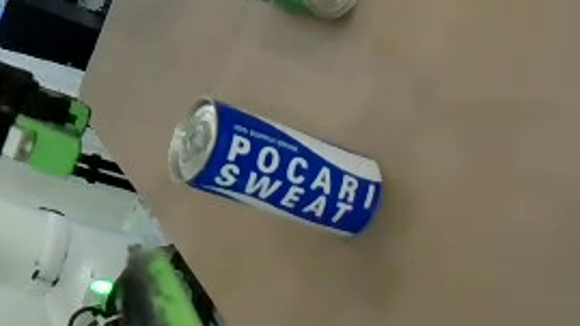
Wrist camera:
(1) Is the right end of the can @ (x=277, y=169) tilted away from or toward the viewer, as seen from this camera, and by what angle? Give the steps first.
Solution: Ends: right (x=378, y=206); left (x=174, y=133)
Axis, left to right (right, down, forward): (0.81, 0.30, 0.50)
Result: Away from the viewer by 30°
